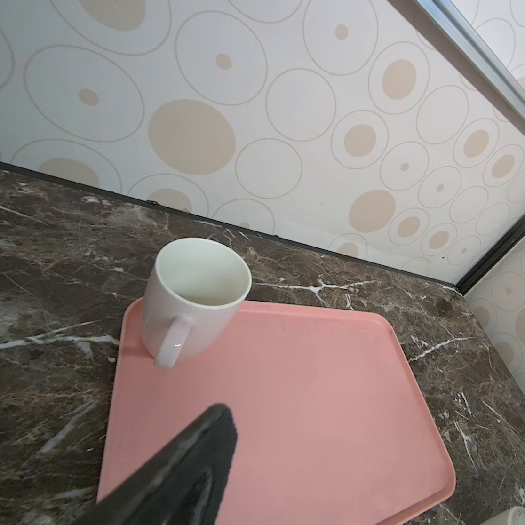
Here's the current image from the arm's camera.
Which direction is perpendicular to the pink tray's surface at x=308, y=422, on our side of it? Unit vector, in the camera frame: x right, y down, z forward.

x=0.39, y=-0.67, z=-0.63

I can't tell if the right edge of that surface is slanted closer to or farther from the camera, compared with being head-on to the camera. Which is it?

Farther.

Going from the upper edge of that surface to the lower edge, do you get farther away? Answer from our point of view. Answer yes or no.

No.

